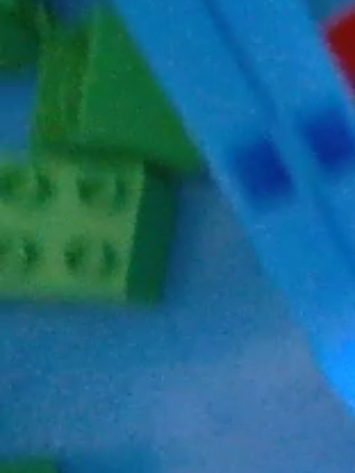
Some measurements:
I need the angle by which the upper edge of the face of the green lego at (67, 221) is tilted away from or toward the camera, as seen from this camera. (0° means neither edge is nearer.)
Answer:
away by 12°
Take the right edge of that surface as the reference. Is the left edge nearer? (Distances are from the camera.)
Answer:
no
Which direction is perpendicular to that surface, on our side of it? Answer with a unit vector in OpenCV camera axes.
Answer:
(-0.35, -0.18, -0.92)
